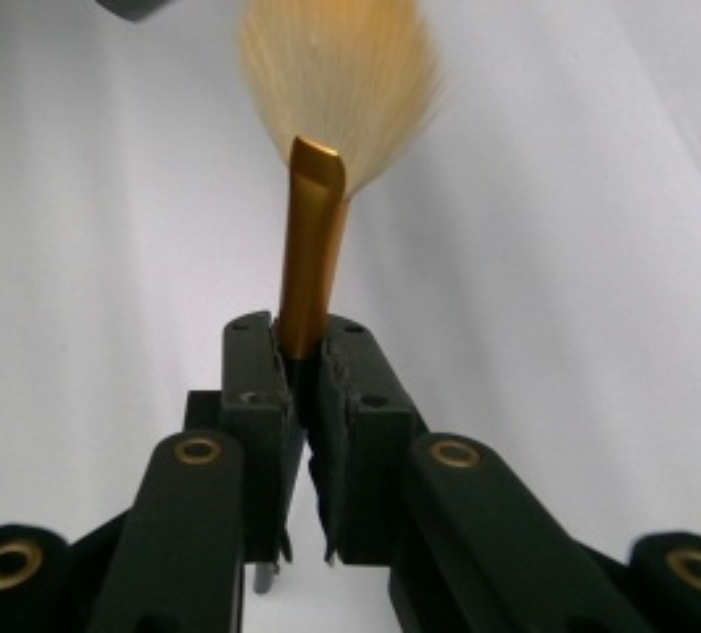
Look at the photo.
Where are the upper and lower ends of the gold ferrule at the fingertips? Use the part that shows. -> (322,139) and (299,358)
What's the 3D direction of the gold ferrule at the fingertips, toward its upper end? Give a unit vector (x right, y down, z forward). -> (0.13, -0.90, -0.42)
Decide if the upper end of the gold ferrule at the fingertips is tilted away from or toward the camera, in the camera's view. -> Toward.
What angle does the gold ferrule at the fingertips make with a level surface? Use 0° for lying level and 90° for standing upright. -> 45 degrees.
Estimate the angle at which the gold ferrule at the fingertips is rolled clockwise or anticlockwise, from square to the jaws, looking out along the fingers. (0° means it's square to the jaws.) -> Clockwise by 2 degrees.
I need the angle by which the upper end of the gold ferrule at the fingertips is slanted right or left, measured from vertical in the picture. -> Right by 6 degrees.
